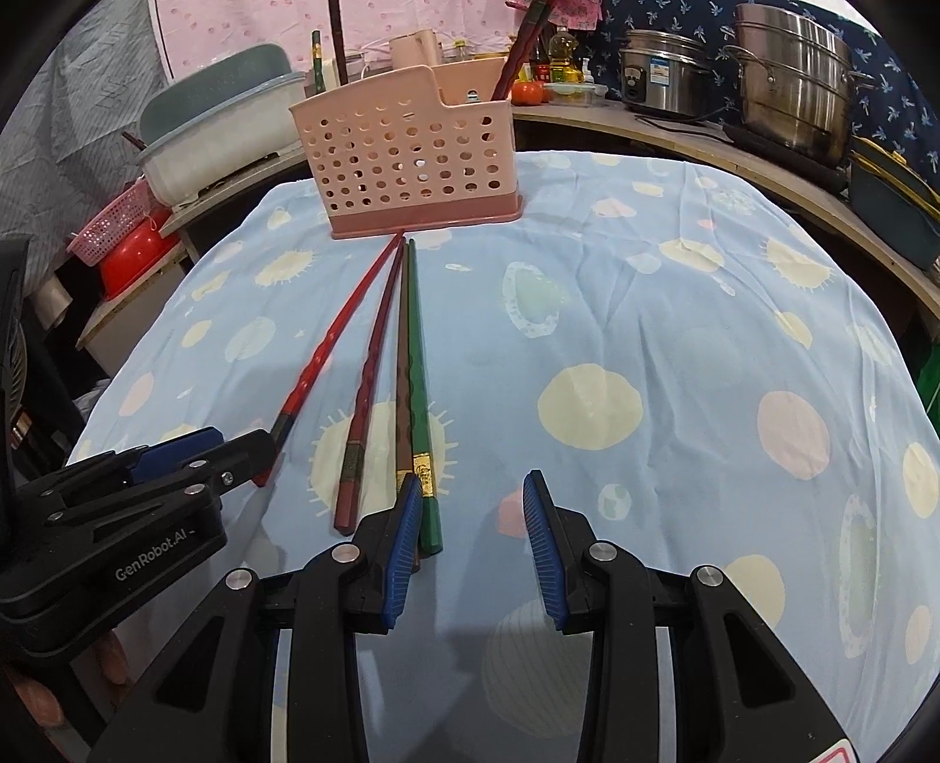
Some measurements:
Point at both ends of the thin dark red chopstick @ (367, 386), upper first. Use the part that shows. (403, 239) and (343, 534)
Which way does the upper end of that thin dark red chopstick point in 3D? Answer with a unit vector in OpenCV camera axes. x=-0.04, y=-0.73, z=0.68
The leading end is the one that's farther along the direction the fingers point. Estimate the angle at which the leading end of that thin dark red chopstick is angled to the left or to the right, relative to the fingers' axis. 3° left
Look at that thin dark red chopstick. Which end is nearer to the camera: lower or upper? Lower
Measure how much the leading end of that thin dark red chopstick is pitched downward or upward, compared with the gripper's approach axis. 34° up
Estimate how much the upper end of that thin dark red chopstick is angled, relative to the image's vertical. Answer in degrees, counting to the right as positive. 11
